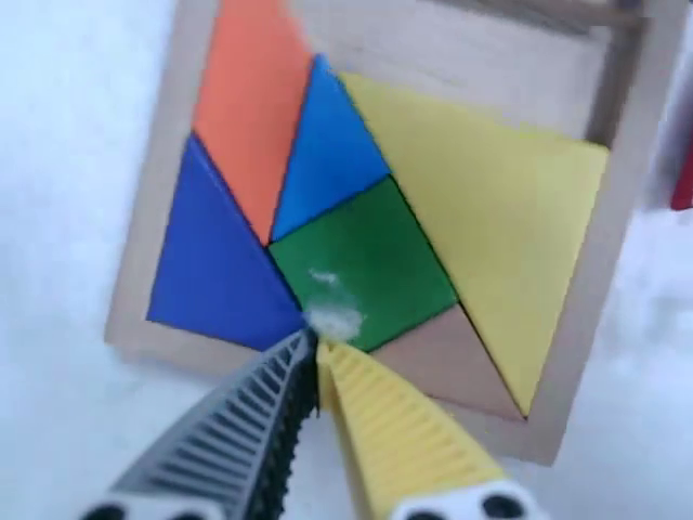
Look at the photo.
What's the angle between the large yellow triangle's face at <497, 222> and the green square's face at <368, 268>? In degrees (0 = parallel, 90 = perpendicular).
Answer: 1°
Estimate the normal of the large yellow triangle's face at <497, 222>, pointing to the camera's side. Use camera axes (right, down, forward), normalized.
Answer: [-0.05, 0.05, -1.00]
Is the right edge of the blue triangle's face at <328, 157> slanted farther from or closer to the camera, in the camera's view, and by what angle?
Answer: 7° closer to the camera
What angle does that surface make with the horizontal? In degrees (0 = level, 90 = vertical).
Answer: 1°
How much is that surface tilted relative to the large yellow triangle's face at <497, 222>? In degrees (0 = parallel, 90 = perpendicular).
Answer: 2°
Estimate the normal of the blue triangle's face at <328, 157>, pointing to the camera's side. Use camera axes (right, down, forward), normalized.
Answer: [-0.08, 0.04, -1.00]
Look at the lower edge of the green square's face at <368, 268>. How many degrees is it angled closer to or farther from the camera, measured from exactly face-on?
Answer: 5° farther from the camera
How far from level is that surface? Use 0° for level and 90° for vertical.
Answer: 1°
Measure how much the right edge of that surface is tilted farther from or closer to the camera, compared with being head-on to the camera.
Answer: 1° closer to the camera
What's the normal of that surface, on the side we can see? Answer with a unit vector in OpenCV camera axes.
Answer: [-0.06, 0.07, -1.00]
